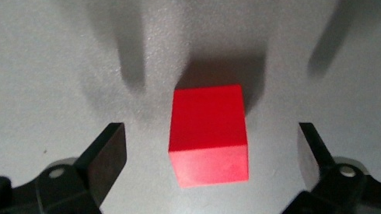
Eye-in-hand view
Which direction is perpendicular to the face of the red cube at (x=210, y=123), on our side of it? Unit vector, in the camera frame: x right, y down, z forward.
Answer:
(-0.14, -0.59, -0.79)
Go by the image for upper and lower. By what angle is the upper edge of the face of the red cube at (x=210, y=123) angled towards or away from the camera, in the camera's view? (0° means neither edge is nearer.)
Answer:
Away by 34°.
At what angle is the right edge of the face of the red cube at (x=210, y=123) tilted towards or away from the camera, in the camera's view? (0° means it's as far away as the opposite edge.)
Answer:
Towards by 7°.
